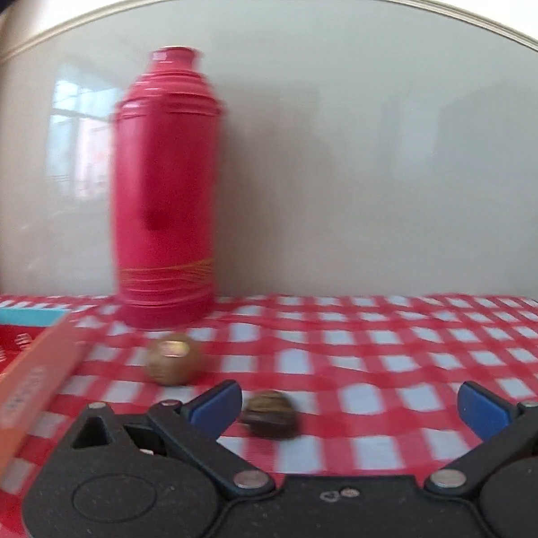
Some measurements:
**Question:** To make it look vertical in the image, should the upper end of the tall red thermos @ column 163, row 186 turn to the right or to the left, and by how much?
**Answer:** turn it left by 1°

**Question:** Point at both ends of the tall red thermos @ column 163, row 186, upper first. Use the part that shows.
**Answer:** column 177, row 46 and column 172, row 328

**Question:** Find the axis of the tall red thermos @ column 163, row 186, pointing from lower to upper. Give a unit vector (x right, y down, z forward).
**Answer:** [0.00, -0.96, -0.26]

